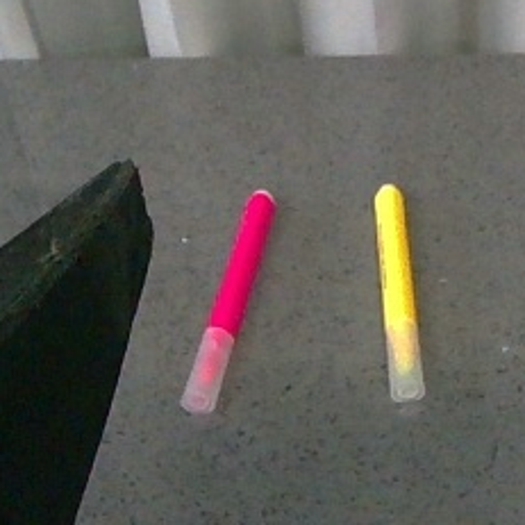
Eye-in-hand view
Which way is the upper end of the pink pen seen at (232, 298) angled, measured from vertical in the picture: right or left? Right.
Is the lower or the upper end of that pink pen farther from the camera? Upper.
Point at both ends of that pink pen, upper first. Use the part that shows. (266, 191) and (195, 413)
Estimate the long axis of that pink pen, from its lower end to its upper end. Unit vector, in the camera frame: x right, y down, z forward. x=0.21, y=-0.73, z=0.65
